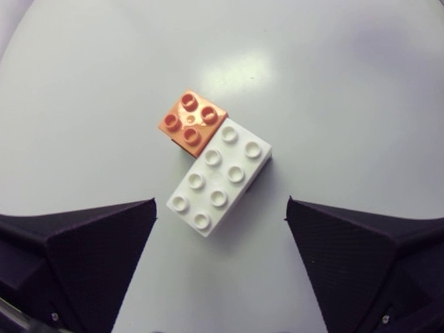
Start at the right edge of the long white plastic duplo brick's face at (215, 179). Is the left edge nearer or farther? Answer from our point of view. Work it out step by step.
Normal (right, down, forward): (-0.14, -0.09, -0.99)
Result: Farther.
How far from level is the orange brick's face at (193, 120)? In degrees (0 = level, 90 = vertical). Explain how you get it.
Normal (right, down, forward): (-0.12, -0.11, -0.99)
Up: (-0.21, -0.11, -0.97)
Result: 5°.
